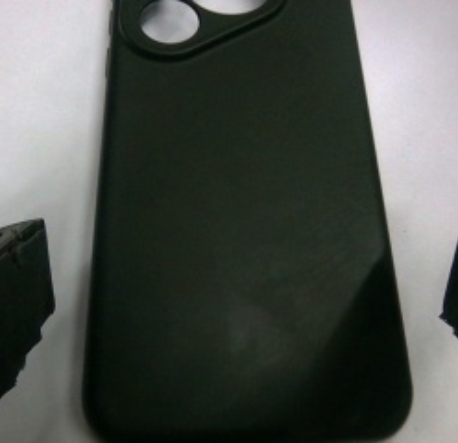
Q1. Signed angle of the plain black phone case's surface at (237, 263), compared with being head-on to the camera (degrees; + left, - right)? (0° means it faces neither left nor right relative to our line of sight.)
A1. -9

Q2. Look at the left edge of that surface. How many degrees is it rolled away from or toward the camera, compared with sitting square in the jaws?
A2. 5 deg toward the camera

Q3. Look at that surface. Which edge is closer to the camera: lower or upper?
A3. the lower edge

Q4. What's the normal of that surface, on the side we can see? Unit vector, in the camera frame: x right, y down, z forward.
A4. (0.13, -0.29, -0.95)

